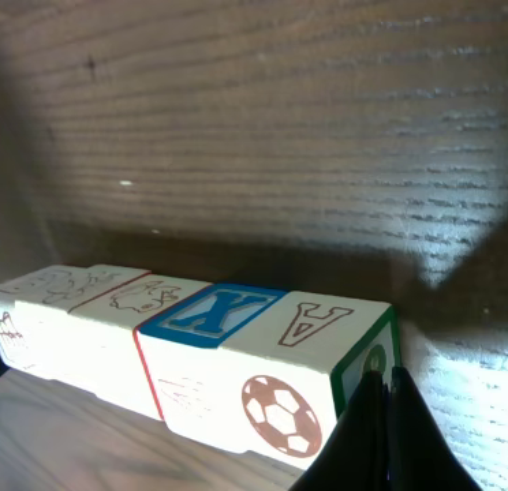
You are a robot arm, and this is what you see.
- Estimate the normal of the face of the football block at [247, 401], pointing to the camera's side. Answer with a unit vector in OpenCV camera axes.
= [-0.63, 0.34, -0.70]
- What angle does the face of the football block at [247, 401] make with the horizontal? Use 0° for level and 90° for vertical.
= 2°
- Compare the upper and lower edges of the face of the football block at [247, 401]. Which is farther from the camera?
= the lower edge
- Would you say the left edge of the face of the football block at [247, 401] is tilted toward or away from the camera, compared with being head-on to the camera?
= away from the camera
